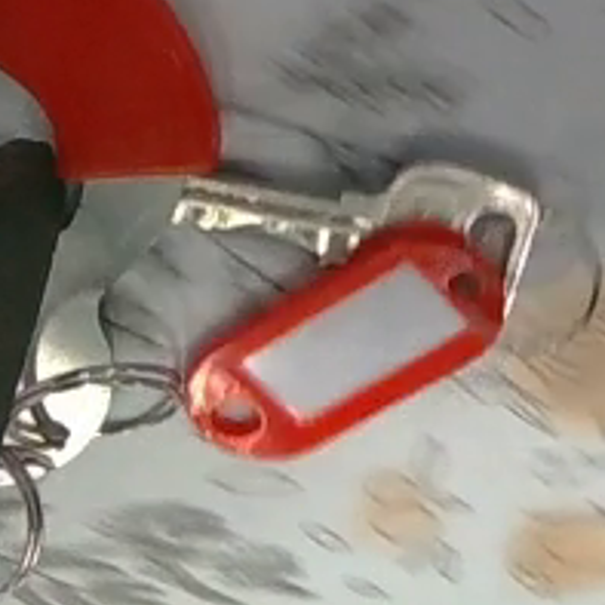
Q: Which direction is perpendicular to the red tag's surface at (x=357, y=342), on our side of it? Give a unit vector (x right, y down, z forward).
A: x=-0.07, y=0.63, z=-0.77
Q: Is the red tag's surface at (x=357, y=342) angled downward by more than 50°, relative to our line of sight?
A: no
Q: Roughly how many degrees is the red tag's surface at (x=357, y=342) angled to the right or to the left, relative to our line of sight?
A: 2° to the left
